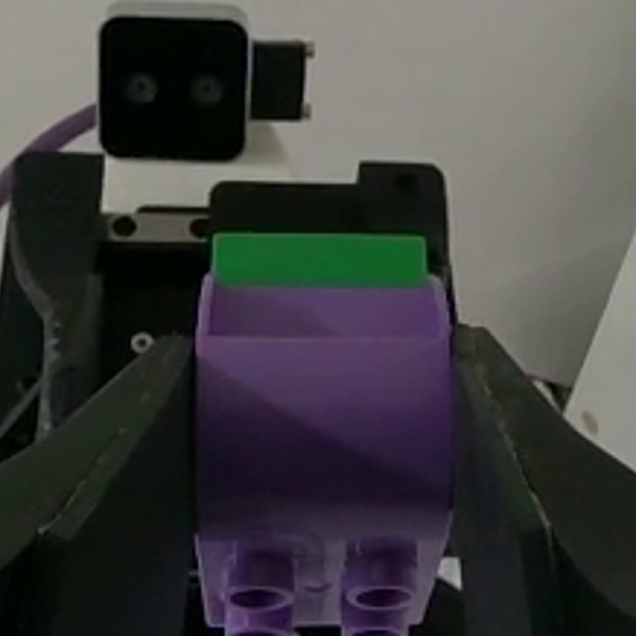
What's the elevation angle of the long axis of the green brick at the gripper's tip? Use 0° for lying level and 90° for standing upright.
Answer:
76°
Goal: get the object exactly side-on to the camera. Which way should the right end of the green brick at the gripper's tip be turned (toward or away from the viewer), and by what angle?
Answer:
Turn it 4° toward the viewer
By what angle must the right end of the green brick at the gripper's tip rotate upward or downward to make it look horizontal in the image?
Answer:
Turn it 2° up
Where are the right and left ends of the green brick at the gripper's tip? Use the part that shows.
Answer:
(427, 265) and (213, 257)
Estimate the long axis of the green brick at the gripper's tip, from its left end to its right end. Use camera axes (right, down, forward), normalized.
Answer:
(1.00, 0.04, 0.07)
